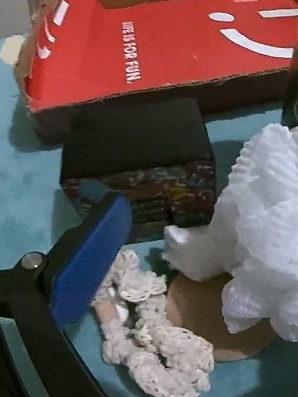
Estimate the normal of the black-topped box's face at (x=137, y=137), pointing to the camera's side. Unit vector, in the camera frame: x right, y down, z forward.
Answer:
(-0.17, -0.53, -0.83)
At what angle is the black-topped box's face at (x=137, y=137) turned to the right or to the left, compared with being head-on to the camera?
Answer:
Left by 13°.
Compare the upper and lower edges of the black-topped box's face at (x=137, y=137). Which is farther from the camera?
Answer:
Upper.
